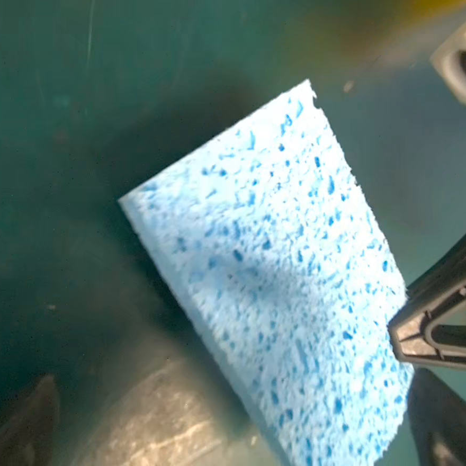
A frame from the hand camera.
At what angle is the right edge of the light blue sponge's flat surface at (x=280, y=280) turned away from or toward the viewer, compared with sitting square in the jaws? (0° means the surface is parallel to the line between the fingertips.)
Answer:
Away by 28 degrees
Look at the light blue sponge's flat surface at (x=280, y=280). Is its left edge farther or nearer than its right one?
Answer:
Nearer
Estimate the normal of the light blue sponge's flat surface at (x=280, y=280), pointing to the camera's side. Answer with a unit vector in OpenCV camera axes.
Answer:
(0.48, -0.02, -0.88)
